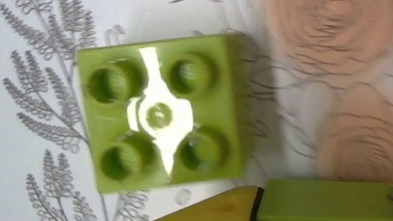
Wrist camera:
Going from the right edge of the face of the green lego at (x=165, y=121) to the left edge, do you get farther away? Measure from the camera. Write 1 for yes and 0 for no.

1

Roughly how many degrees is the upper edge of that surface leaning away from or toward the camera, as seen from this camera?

Toward by 12°.

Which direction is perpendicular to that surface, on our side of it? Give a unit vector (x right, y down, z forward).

x=-0.14, y=0.19, z=-0.97

